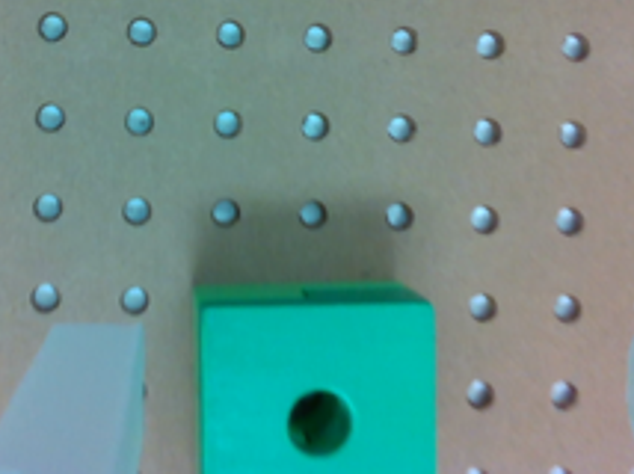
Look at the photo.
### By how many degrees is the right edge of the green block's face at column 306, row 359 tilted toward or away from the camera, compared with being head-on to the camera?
Away from the camera by 12 deg.

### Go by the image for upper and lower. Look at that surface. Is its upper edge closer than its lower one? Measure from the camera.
Yes.

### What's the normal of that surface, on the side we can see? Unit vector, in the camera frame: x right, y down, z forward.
x=0.22, y=0.14, z=-0.97

